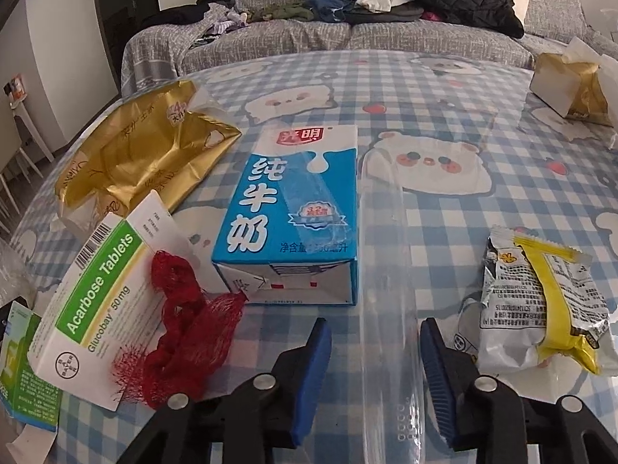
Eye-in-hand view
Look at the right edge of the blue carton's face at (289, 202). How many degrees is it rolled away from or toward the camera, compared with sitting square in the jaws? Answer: 3 deg away.
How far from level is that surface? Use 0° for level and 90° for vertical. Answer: 1 deg.
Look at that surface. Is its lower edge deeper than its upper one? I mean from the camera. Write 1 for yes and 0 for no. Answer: 0
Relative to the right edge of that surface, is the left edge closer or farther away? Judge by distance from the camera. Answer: Farther away.
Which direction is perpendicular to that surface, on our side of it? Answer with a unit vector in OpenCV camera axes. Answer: (-0.13, -0.65, -0.74)
